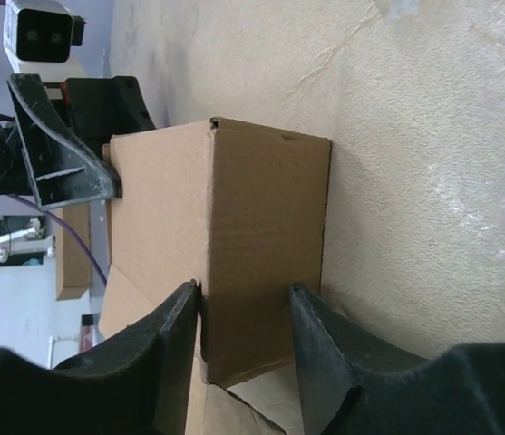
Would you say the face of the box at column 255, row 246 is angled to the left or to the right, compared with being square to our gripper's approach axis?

To the right.

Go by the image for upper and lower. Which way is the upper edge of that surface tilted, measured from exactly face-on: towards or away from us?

Towards us.

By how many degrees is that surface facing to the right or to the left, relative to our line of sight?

32° to the right.

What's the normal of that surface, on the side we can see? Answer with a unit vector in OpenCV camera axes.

[0.51, 0.16, -0.84]

